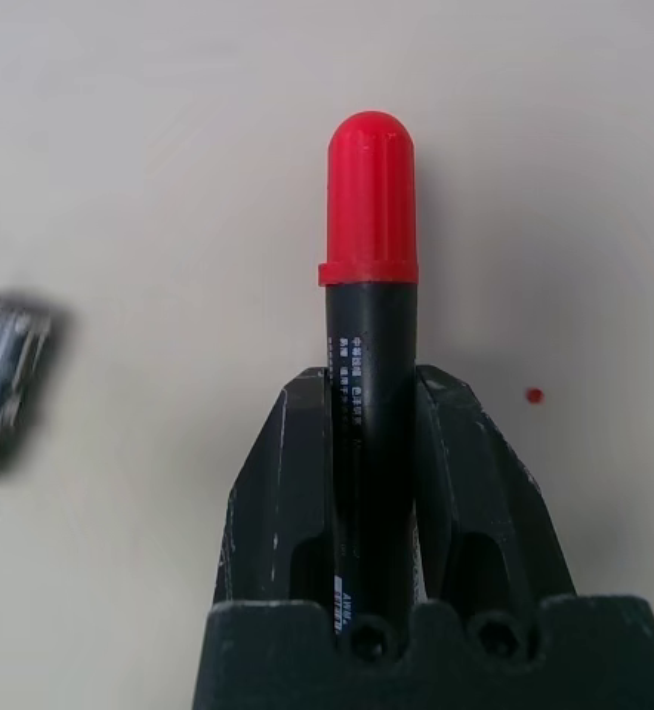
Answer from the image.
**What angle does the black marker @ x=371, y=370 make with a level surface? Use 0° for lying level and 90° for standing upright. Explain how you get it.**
Ends: lower x=371, y=633; upper x=370, y=112
Axis, upper to lower (right, down, forward): x=0.00, y=1.00, z=-0.02
Up: x=0.08, y=0.03, z=-1.00
Result: 3°

